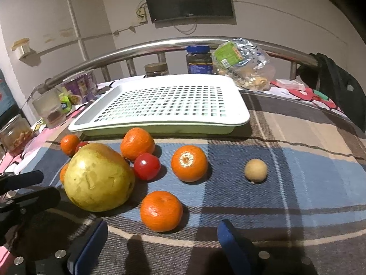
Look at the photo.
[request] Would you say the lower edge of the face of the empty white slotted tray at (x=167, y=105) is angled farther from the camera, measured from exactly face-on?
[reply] no
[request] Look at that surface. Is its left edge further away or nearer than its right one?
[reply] further away
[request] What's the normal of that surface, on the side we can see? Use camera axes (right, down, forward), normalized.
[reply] x=-0.08, y=-0.82, z=-0.57
